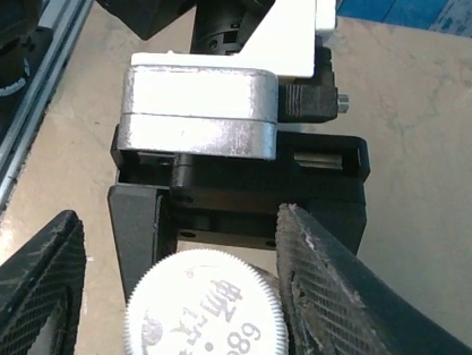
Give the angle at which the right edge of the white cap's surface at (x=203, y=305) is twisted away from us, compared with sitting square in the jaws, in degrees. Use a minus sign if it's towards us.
-4
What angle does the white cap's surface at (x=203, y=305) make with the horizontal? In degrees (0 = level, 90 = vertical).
13°
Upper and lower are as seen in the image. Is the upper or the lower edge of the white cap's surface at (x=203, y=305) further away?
Upper
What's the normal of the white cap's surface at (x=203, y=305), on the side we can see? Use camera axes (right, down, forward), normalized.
[0.03, -0.42, -0.91]
